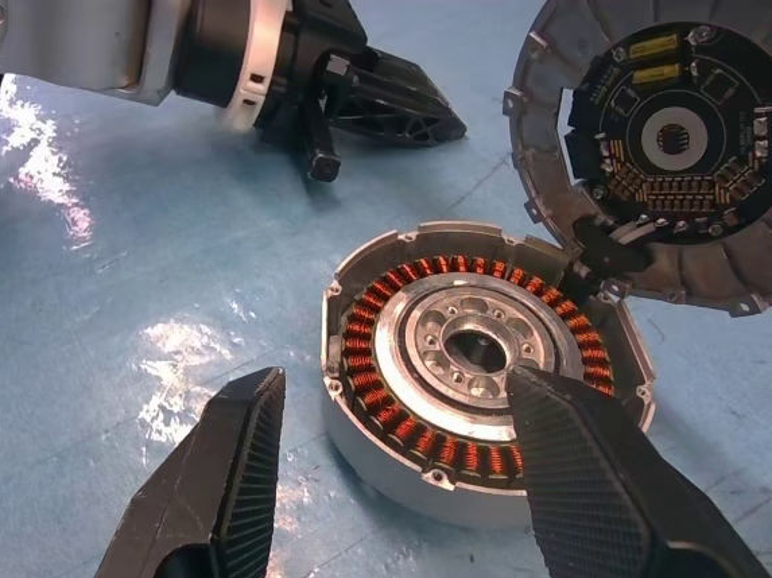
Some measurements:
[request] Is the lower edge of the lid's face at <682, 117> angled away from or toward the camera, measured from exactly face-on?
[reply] away
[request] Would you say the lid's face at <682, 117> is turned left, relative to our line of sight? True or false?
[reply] true
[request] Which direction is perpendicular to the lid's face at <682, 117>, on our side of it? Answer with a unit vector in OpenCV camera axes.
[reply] (-0.72, 0.52, -0.47)
